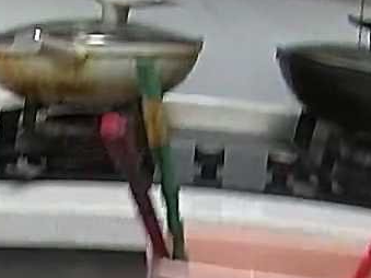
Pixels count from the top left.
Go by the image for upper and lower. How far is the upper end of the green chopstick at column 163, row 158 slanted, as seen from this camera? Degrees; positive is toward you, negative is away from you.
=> 16
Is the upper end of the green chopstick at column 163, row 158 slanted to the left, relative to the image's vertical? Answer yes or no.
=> yes
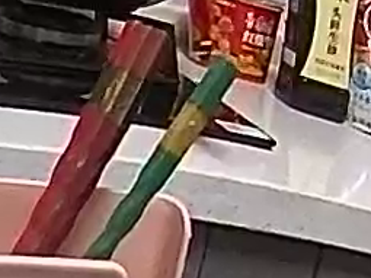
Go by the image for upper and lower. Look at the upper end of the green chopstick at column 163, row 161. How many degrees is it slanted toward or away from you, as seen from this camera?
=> 0 degrees
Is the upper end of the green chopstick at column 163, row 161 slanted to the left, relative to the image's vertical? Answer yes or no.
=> no
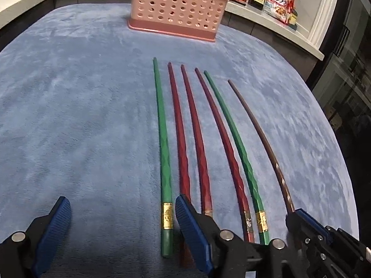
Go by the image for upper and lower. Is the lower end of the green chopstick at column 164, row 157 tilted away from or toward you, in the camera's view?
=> toward
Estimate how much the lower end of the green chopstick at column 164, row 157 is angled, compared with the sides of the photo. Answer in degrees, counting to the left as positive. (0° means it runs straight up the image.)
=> -3
